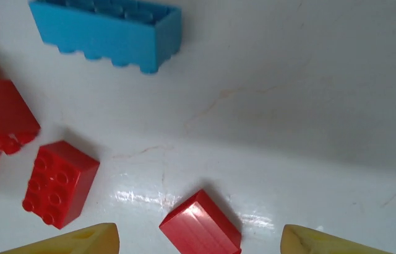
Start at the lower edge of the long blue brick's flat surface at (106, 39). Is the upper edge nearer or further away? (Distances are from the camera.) Nearer.
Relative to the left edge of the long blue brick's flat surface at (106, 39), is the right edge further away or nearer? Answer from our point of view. Nearer.
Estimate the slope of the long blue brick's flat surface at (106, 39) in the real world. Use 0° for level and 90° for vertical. 27°.
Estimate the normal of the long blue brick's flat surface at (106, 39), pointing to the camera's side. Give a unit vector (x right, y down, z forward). (-0.31, 0.56, -0.77)
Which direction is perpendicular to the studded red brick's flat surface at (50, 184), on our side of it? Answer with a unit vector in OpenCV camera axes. (-0.23, 0.13, -0.96)
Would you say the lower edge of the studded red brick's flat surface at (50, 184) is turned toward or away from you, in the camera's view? Away.
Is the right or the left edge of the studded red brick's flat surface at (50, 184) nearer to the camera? Right.
